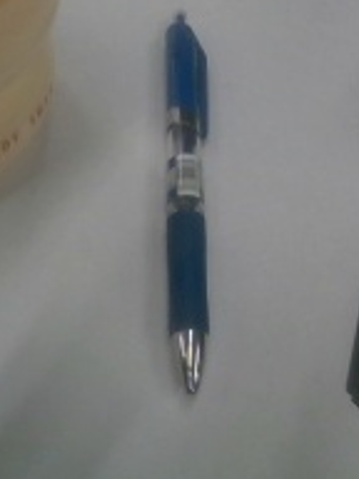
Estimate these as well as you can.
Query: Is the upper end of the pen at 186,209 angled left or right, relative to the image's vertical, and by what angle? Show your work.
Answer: Ends: upper 183,13; lower 188,392
Result: left by 1 degree
